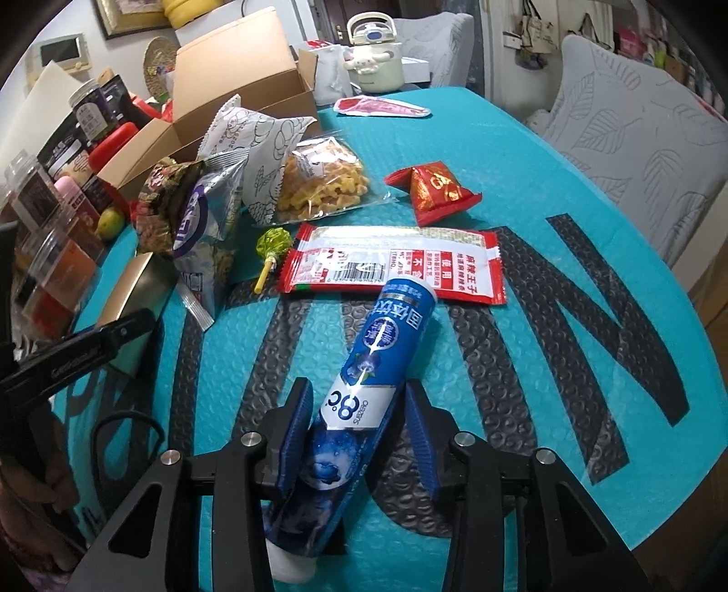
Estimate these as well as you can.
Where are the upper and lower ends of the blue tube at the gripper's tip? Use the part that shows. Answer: (414,276) and (275,578)
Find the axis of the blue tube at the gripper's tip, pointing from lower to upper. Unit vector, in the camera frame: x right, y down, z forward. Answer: [0.38, -0.76, 0.52]
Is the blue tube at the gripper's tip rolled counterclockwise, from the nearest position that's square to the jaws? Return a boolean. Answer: False
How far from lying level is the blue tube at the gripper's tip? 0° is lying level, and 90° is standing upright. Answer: 3°.
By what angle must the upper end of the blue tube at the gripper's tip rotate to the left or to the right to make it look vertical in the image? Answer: Turn it left by 25°.
